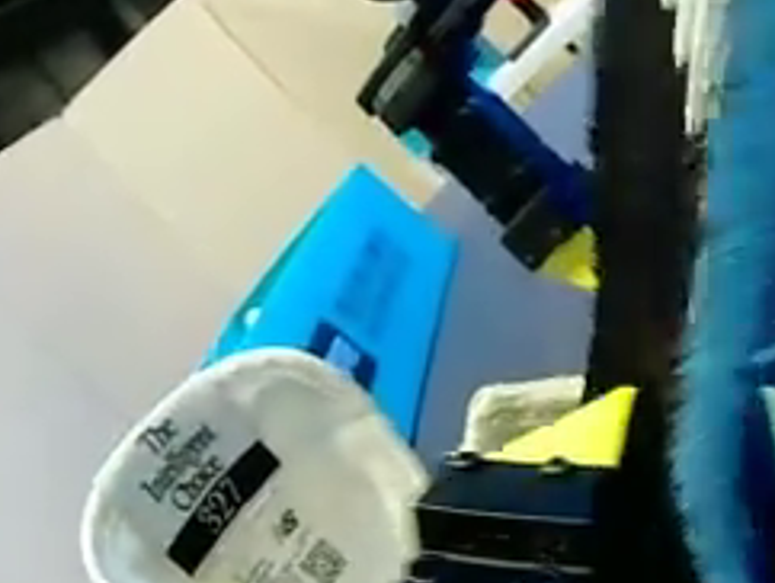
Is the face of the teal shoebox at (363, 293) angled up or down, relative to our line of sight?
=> Up
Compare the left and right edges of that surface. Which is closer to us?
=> Left
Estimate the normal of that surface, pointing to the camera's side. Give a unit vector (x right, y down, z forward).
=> (0.58, -0.58, -0.57)
